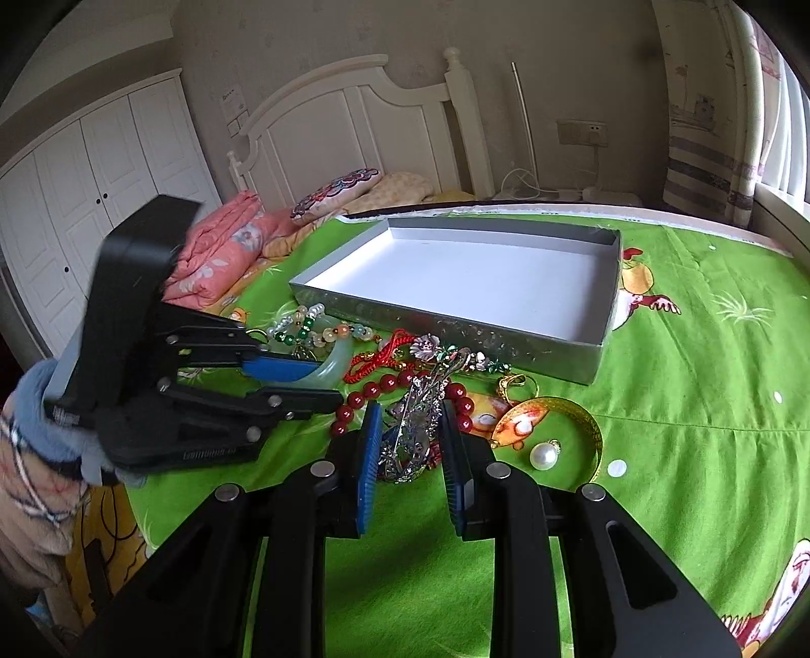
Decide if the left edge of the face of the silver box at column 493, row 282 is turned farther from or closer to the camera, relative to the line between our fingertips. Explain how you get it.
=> Normal (right, down, forward): [-0.26, -0.76, -0.60]
Line between the fingertips: [1.00, 0.00, -0.01]
Result: Farther from the camera.
